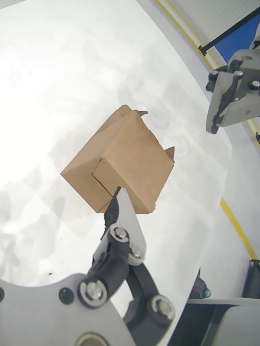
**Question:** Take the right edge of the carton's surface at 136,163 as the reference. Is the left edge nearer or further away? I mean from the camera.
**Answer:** Nearer.

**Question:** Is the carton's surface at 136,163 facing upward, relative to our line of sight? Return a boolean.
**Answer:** True

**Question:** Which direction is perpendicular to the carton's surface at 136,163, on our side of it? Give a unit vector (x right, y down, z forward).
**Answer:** [0.76, -0.23, -0.61]

